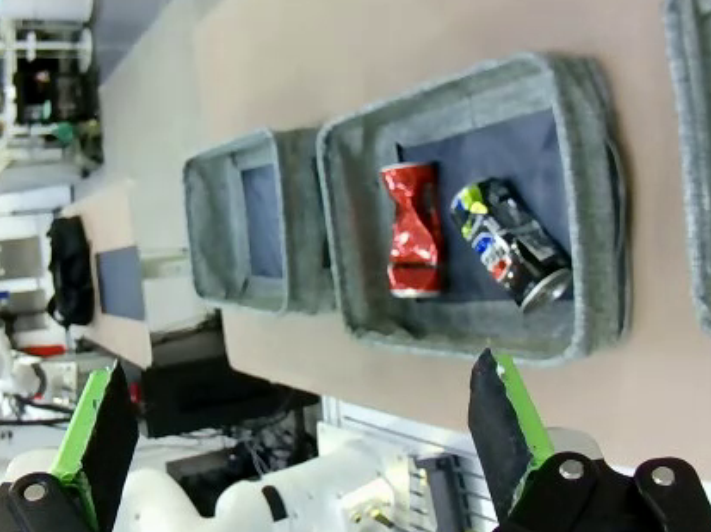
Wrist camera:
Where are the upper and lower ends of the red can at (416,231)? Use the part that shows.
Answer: (416,164) and (414,298)
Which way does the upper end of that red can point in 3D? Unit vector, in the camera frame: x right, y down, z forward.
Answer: [0.02, -1.00, -0.08]
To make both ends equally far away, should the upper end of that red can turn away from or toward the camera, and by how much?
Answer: Turn it 1° away from the camera.
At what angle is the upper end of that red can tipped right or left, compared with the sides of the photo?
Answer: 1° right.
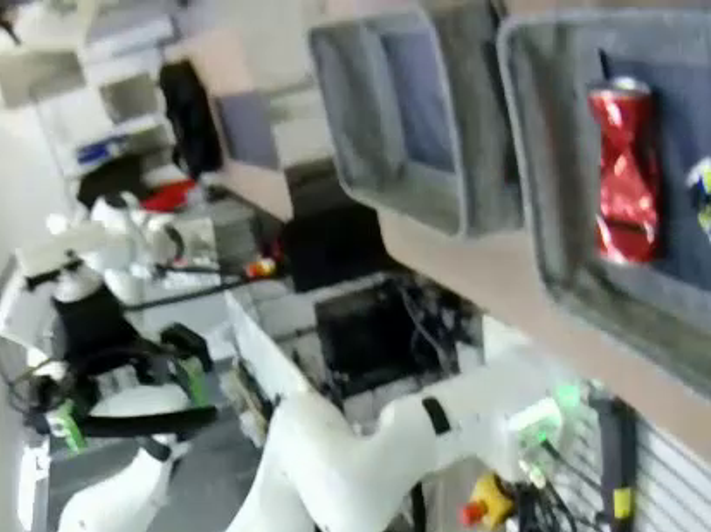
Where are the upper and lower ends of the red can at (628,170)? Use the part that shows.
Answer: (621,77) and (627,264)
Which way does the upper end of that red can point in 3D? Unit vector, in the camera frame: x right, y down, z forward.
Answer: [-0.13, -0.92, -0.38]
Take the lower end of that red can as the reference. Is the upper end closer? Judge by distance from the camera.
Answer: Yep.
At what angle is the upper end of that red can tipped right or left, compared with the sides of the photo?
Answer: 2° left.
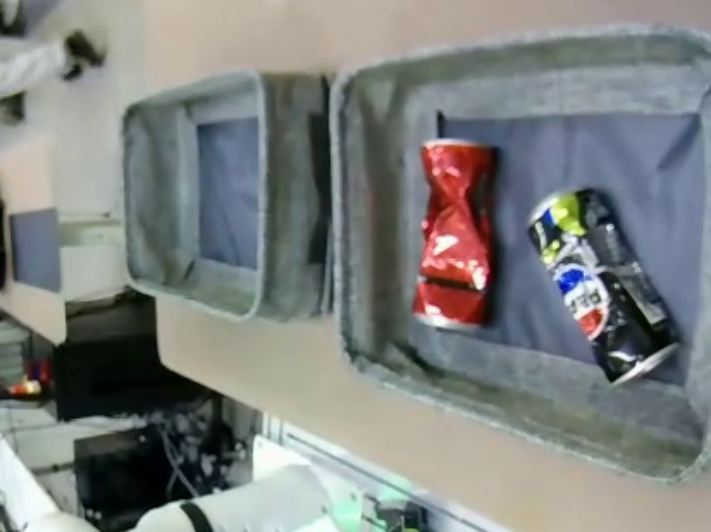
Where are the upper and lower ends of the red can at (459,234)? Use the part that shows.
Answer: (462,140) and (453,328)
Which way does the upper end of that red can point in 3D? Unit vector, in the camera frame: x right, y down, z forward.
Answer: [0.05, -0.99, -0.12]
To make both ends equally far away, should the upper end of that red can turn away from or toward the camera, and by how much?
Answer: Turn it 3° away from the camera.
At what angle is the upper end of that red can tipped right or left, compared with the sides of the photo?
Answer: 3° right.
